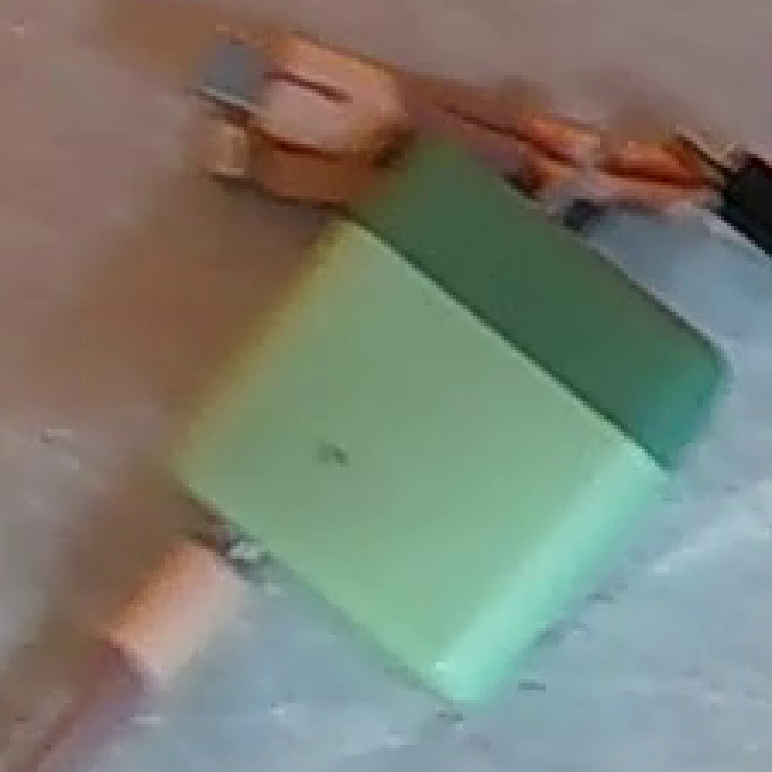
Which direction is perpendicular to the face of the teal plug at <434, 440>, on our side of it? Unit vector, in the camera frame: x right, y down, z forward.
(-0.03, -0.20, -0.98)

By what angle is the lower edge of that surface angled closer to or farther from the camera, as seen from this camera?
10 degrees closer

